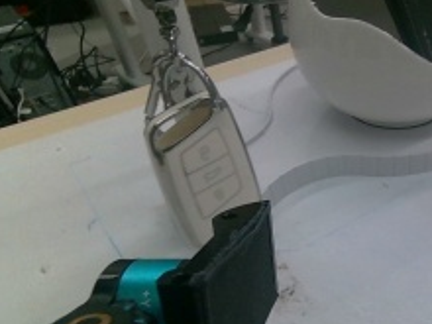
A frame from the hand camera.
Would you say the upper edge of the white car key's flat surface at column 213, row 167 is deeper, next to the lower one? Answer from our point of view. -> nope
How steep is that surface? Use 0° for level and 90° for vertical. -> 76°
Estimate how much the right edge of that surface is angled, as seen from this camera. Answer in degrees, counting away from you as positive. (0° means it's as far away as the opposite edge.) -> 29
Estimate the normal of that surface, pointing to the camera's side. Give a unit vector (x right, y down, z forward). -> x=0.49, y=0.16, z=-0.86
